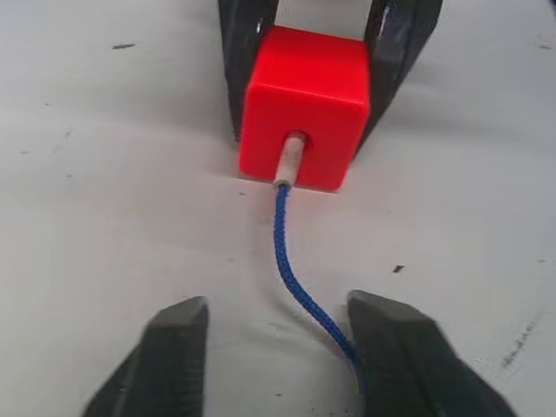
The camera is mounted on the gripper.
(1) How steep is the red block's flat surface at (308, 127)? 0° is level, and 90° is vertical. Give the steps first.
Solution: Normal (right, down, forward): x=-0.11, y=0.72, z=-0.69
Up: x=0.12, y=-0.63, z=-0.77
Result: 86°
